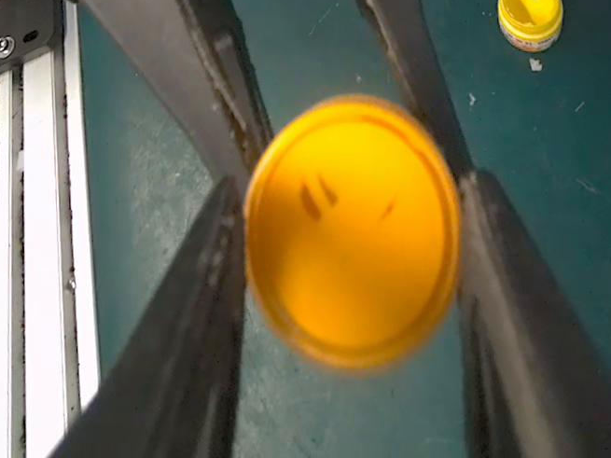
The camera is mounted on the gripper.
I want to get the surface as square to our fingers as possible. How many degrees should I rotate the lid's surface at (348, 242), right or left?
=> turn it right by 4 deg
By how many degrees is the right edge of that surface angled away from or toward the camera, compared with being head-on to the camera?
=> toward by 3 deg
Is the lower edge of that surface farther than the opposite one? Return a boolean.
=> true
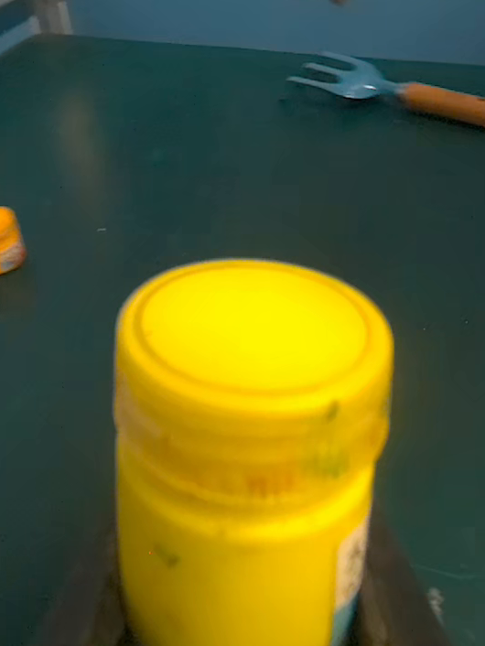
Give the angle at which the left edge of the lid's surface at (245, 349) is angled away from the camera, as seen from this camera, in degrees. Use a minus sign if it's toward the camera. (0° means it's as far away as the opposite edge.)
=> -2
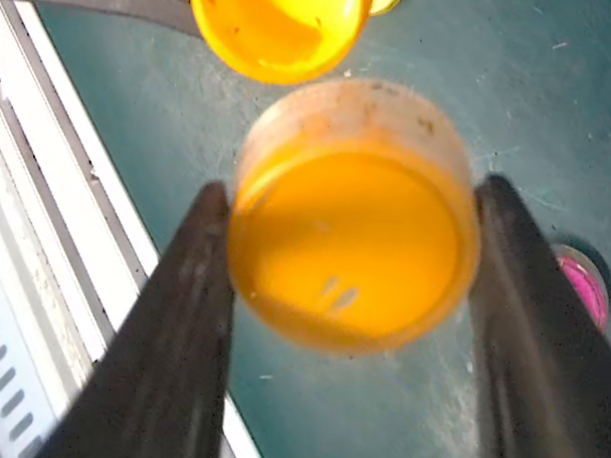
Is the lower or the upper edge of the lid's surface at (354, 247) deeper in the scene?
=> lower
